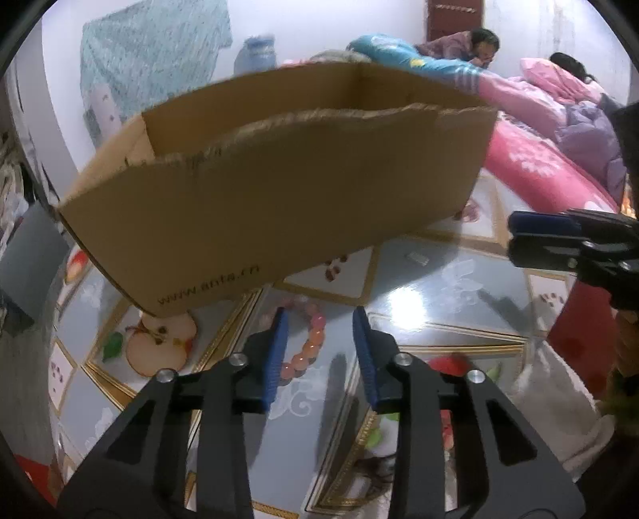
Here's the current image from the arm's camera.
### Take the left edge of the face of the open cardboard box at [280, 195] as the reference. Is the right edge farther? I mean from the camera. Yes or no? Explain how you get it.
Normal (right, down, forward): [0.39, 0.73, -0.56]
Result: Yes

